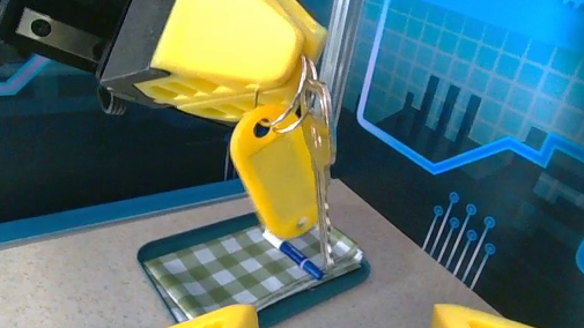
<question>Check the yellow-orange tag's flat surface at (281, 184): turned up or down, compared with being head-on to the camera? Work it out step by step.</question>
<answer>Normal (right, down, forward): [0.47, 0.43, -0.77]
Result: Down</answer>
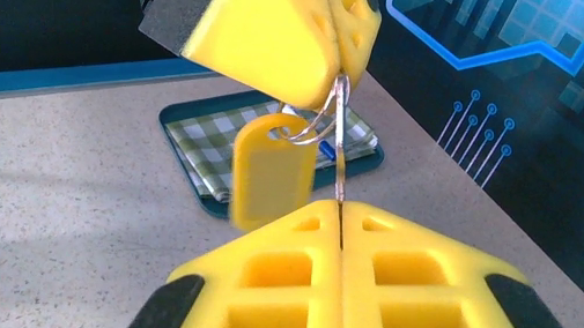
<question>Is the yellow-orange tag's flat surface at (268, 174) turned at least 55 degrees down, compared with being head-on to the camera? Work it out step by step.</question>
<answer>Normal (right, down, forward): [0.28, 0.67, -0.68]
Result: No</answer>
